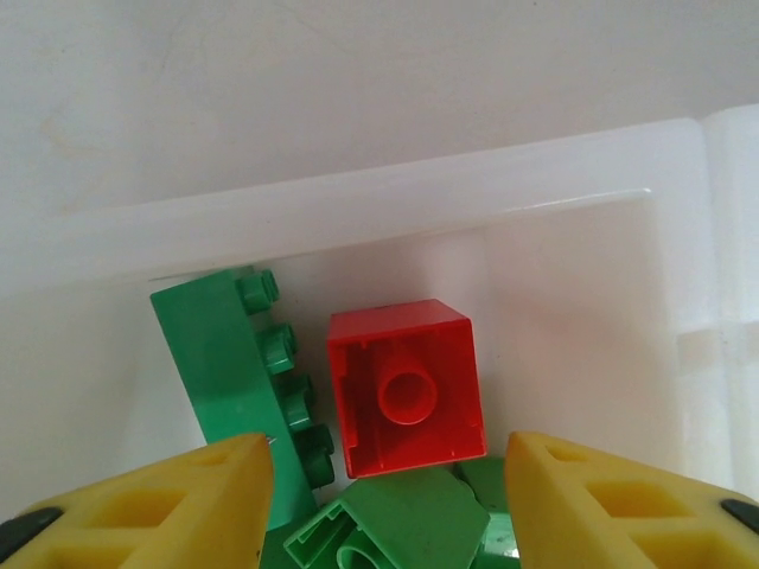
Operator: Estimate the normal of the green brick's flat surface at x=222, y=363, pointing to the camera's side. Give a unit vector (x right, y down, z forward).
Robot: (0.10, 0.09, -0.99)
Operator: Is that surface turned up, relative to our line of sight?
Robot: No.
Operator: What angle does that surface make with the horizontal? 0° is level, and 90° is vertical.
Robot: 1°.
